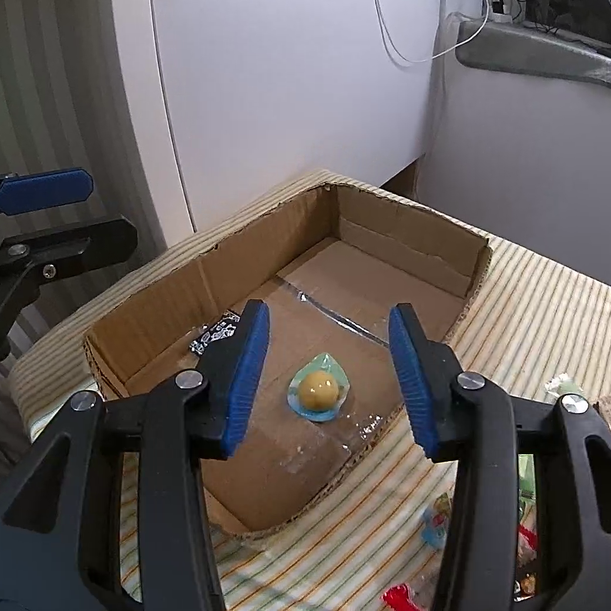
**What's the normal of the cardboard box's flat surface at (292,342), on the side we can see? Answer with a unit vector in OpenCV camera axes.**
x=-0.04, y=-0.65, z=-0.76

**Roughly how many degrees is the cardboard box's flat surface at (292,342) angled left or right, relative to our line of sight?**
left by 4 degrees

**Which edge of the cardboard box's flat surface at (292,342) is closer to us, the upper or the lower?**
the lower edge

